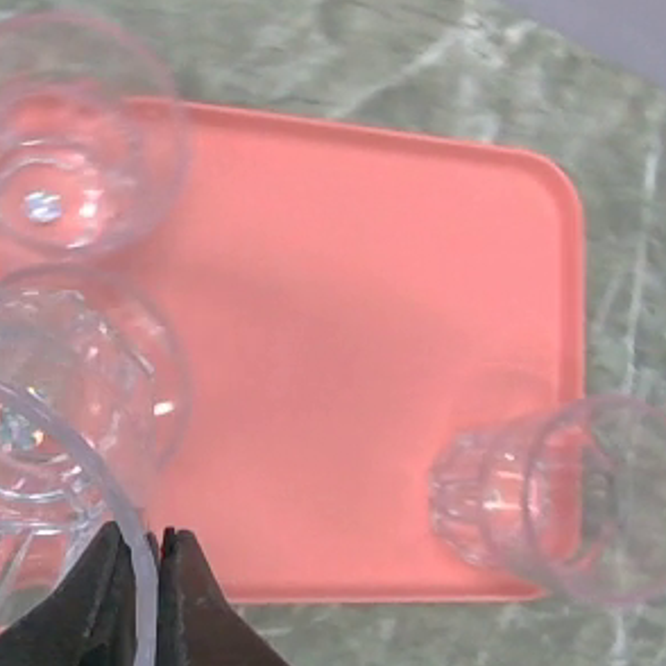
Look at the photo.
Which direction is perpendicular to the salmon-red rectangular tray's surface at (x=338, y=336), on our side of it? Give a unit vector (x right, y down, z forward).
x=0.39, y=-0.16, z=-0.91
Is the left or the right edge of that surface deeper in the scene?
right
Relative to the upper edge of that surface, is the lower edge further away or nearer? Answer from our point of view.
nearer
